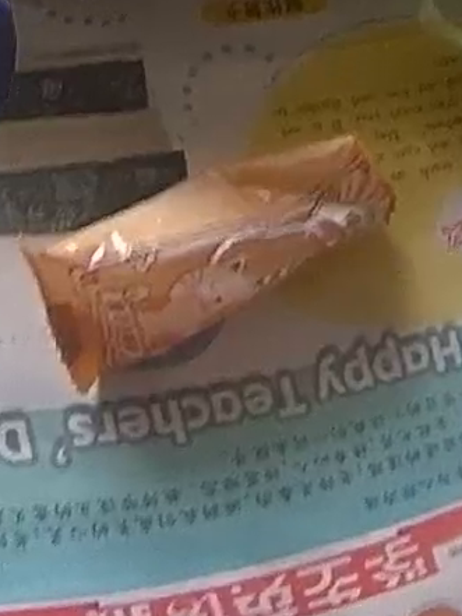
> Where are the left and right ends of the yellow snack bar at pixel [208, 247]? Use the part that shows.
[43, 329] and [368, 154]
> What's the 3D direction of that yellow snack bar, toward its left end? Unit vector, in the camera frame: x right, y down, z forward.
[-0.82, 0.51, -0.26]
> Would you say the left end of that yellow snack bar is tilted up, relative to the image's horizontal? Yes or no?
no
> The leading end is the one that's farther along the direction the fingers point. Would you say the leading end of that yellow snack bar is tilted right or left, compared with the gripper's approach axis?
right
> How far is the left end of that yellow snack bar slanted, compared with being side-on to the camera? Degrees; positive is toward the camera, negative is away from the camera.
17
